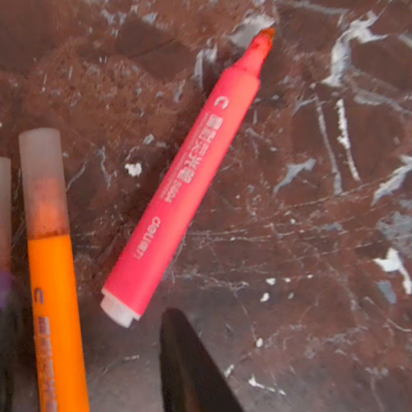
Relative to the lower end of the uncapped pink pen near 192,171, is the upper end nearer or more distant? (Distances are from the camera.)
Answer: more distant
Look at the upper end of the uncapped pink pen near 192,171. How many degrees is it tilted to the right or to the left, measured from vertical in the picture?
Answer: 29 degrees right
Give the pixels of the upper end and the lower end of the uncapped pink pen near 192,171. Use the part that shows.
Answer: 271,26 and 111,320
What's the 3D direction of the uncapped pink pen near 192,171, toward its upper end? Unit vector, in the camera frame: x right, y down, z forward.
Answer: [0.47, -0.83, 0.29]
